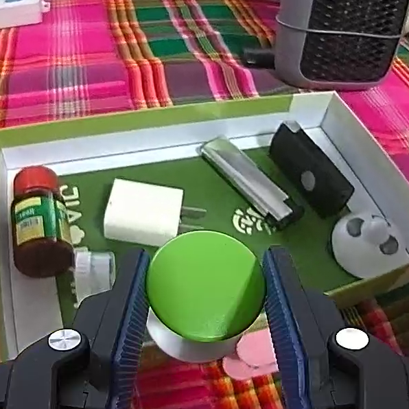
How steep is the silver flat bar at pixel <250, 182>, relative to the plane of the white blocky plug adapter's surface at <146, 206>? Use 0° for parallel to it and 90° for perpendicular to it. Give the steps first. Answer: Ends: right <293, 225>; left <207, 139>
Axis, left to right (right, down, forward): (0.60, 0.67, -0.44)
Other normal: (0.16, -0.62, -0.77)
Result: 1°
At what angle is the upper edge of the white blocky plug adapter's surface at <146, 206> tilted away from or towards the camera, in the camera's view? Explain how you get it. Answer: Normal (right, down, forward): (0.16, -0.62, -0.77)
Result: Away by 38°
